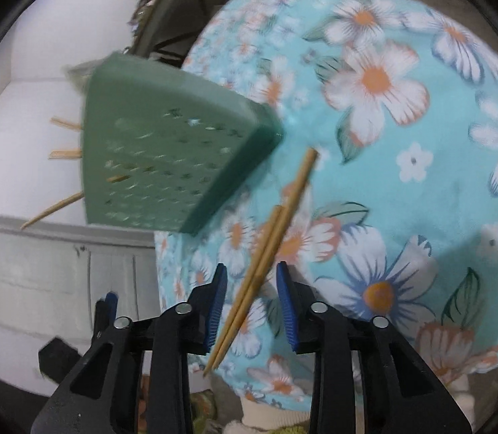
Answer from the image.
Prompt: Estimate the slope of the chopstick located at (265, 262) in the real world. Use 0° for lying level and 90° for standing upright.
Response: 2 deg

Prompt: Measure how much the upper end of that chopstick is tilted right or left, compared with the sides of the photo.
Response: 24 deg right

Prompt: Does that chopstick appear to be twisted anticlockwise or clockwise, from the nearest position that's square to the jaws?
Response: clockwise

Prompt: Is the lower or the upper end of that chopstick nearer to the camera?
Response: upper

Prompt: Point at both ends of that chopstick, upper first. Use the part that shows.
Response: (313, 148) and (211, 372)

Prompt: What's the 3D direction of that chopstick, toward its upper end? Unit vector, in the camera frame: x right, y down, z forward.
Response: (0.34, -0.90, -0.29)

